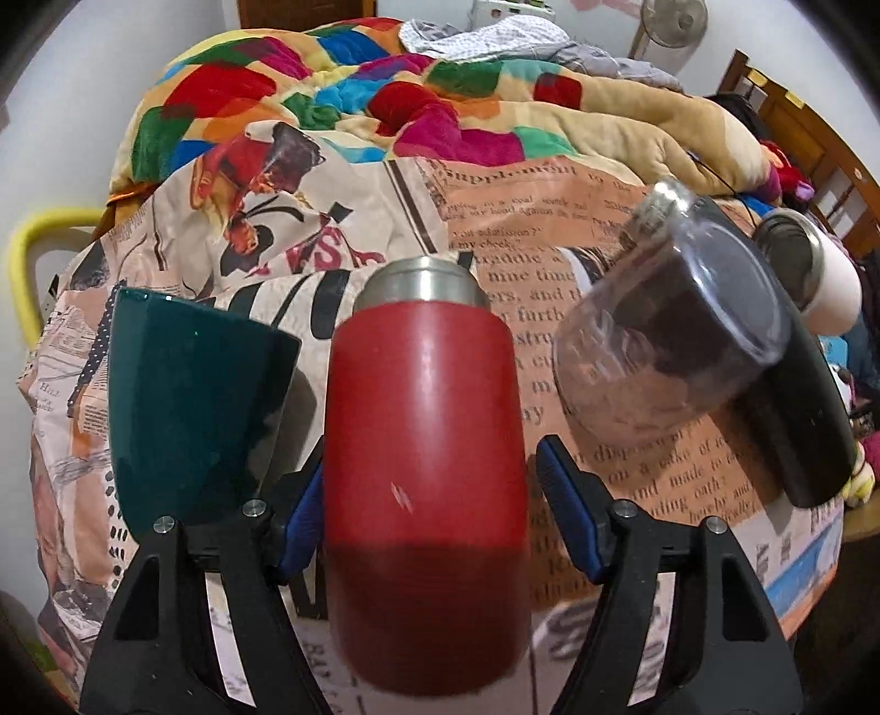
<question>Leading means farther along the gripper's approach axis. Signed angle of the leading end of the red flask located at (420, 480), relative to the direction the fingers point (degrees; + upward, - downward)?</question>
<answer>52</answer>
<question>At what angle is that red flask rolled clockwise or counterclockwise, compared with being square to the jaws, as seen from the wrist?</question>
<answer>4 degrees counterclockwise.</answer>
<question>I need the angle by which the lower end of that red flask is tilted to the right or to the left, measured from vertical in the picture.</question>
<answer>3 degrees to the right.</answer>
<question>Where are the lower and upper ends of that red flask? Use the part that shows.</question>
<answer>(436, 696) and (413, 257)</answer>
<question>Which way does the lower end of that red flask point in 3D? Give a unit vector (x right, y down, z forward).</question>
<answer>x=0.06, y=0.92, z=-0.38</answer>
